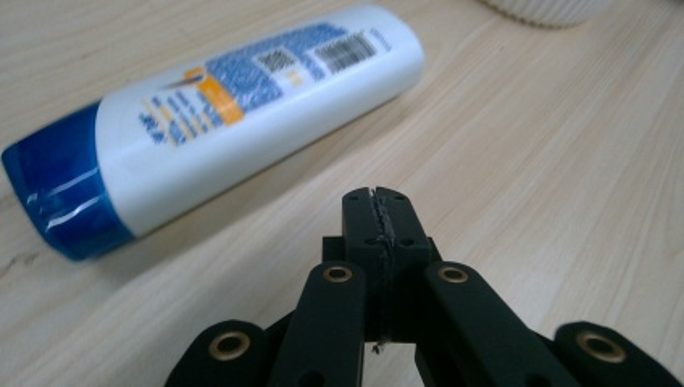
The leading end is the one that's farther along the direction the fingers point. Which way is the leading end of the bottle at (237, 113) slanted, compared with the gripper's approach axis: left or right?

right

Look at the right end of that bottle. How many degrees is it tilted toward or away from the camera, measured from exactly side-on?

away by 21 degrees

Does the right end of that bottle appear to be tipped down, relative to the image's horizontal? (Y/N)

N

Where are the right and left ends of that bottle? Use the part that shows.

(415, 31) and (24, 213)

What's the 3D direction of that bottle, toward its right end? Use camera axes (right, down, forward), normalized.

[0.77, -0.50, 0.40]

